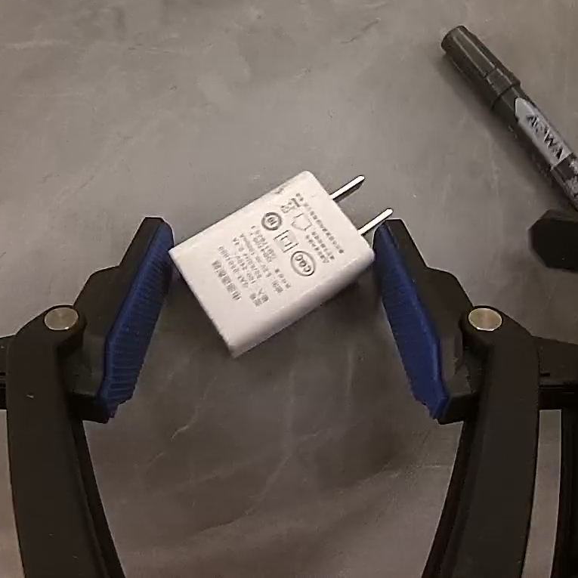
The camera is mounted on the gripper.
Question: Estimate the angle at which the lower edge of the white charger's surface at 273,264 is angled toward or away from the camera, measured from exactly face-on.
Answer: 15° toward the camera

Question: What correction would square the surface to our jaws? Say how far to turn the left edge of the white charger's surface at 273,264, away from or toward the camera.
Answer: Turn it 2° away from the camera

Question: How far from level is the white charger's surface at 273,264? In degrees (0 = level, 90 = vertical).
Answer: 2°

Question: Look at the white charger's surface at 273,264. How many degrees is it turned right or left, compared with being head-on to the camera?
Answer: 4° right

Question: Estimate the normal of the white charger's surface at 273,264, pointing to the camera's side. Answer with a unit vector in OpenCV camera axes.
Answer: x=0.09, y=-0.21, z=-0.97

